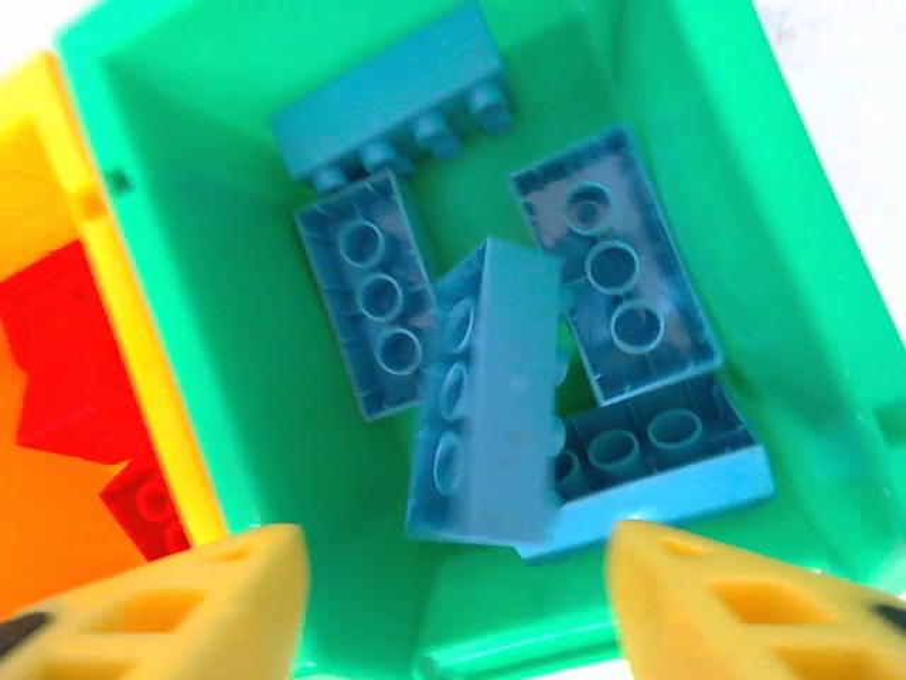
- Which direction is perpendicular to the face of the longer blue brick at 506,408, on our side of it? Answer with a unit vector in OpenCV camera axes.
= [0.40, -0.24, -0.89]
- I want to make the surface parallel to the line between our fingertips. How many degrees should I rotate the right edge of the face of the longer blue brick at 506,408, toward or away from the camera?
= Turn it 24 degrees toward the camera.
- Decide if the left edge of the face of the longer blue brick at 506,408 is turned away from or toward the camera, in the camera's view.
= Toward.
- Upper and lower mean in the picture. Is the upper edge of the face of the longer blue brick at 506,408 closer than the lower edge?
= No.
